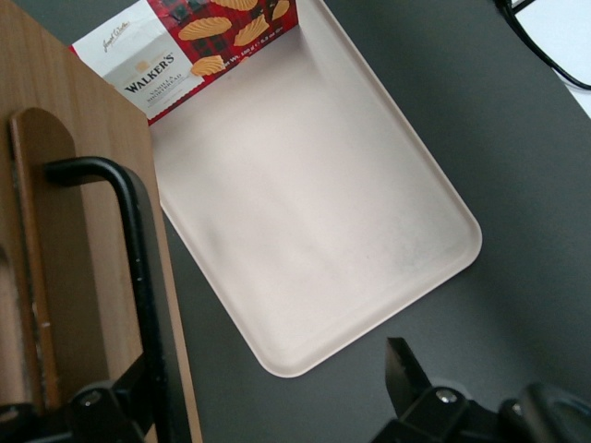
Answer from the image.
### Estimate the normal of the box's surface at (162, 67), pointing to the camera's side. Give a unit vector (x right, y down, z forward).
x=0.59, y=0.80, z=-0.13

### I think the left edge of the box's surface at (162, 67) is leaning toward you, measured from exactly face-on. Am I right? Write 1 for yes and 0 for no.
1

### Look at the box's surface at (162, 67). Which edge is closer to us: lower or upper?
upper

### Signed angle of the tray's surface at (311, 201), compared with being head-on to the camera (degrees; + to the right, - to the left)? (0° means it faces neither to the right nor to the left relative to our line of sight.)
-1

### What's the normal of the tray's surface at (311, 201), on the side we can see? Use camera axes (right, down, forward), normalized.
x=-0.06, y=-0.04, z=-1.00

